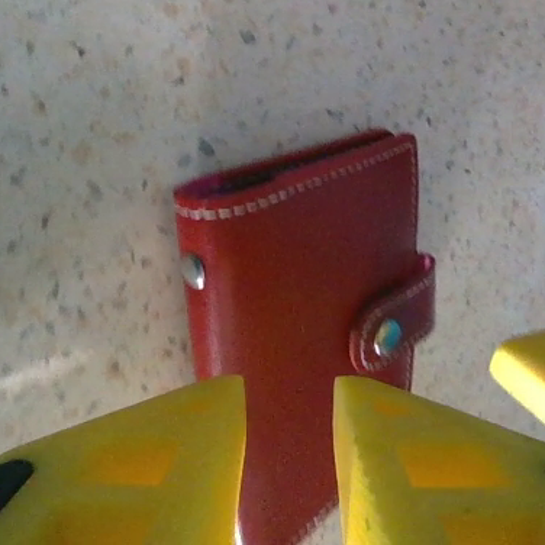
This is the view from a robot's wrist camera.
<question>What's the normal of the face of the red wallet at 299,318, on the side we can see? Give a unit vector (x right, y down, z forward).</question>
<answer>x=0.66, y=0.29, z=-0.69</answer>
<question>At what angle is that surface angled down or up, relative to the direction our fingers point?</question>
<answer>Up by 11 degrees</answer>
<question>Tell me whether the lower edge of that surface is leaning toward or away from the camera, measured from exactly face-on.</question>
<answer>Away</answer>
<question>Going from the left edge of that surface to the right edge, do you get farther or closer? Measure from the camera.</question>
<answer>Farther</answer>
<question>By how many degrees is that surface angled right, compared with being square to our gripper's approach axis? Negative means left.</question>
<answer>44</answer>
